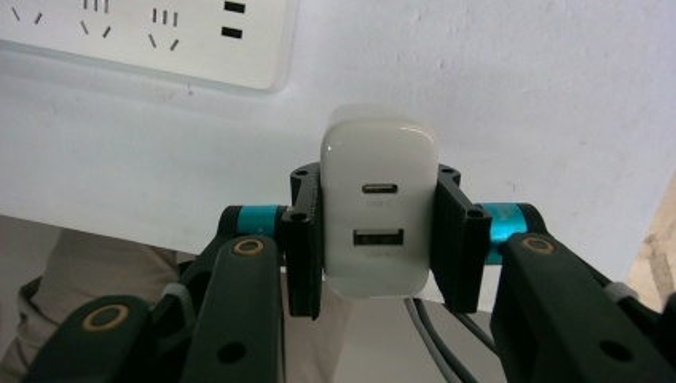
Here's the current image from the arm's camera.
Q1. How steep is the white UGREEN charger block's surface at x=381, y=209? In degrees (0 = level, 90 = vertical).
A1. 4 deg

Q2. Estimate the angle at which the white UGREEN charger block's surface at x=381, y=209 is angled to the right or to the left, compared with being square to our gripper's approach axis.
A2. 0 deg

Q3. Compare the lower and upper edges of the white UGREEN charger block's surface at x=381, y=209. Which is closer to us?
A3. the upper edge

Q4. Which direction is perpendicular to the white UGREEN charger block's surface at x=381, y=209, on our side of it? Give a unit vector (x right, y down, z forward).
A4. (0.00, 0.28, -0.96)

